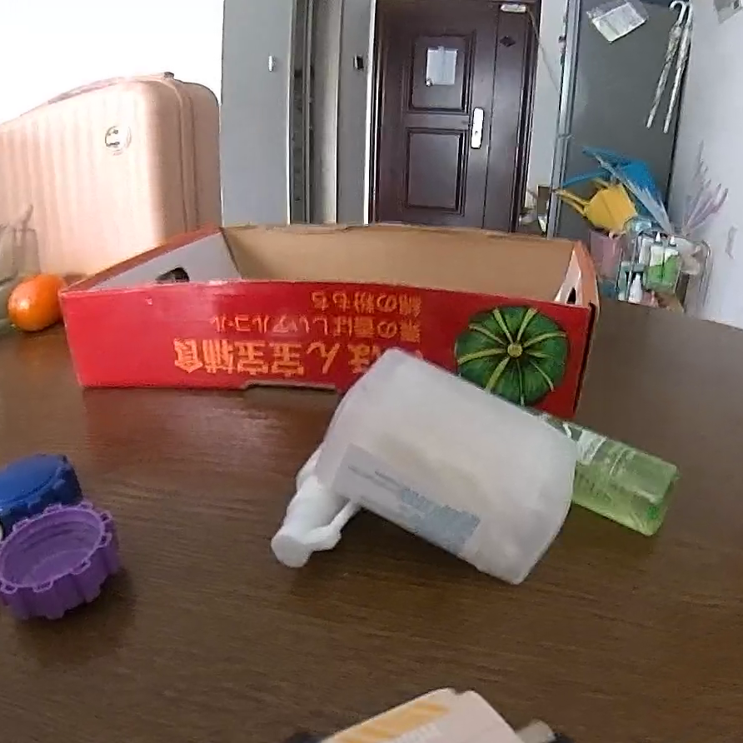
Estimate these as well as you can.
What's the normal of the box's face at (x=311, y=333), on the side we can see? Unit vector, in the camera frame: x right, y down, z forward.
x=-0.26, y=0.41, z=-0.87
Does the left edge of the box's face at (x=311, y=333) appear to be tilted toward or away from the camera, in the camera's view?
away from the camera
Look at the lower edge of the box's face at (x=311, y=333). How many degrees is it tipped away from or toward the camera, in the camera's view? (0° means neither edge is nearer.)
23 degrees away from the camera
